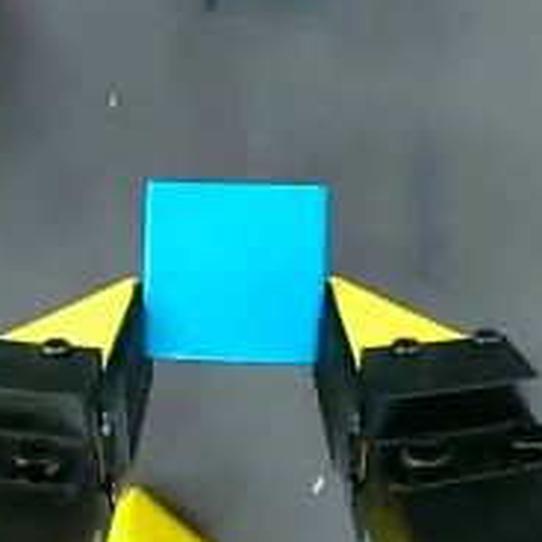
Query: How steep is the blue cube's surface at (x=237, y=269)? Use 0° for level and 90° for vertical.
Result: 6 degrees
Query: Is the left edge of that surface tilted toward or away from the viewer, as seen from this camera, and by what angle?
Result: away by 4 degrees
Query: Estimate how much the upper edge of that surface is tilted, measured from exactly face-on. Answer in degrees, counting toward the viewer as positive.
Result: 8
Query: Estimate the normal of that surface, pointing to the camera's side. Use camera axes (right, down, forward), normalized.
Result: x=-0.01, y=0.14, z=-0.99
